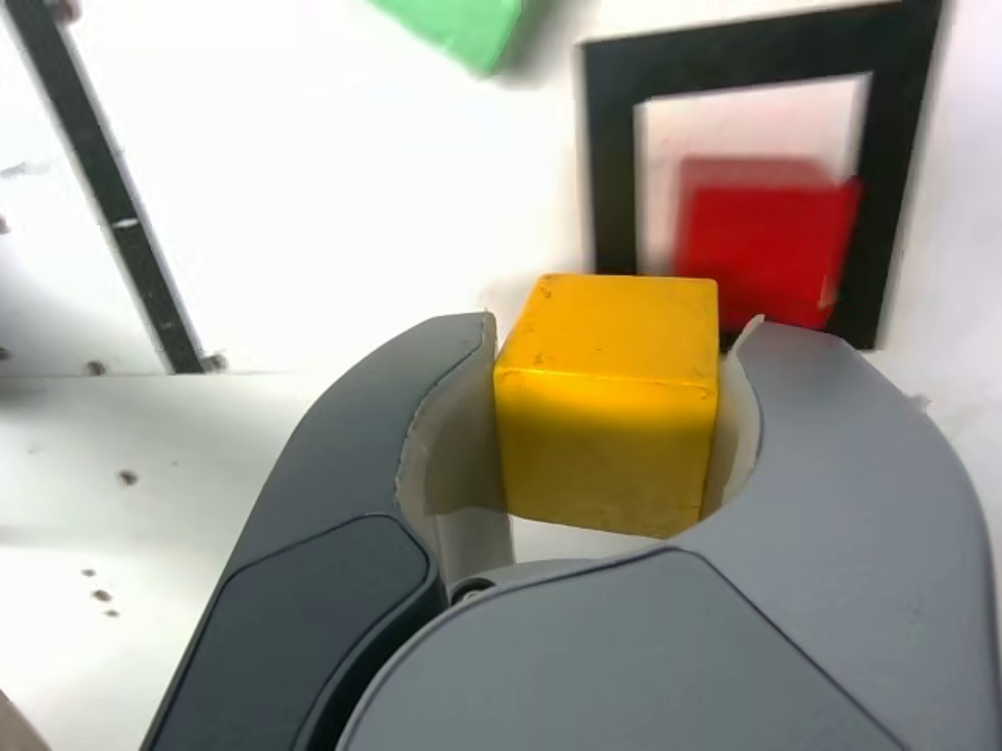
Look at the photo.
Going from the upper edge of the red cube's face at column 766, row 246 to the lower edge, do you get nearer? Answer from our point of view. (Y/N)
N
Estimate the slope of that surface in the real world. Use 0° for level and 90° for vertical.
3°.
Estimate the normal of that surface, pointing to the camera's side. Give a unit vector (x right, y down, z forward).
(-0.22, 0.46, -0.86)
